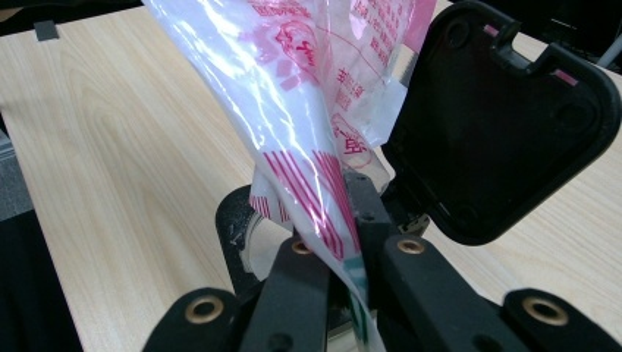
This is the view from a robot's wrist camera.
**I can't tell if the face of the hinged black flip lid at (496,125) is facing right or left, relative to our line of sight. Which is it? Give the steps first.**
Normal (right, down, forward): [-0.86, 0.19, -0.48]
Result: left

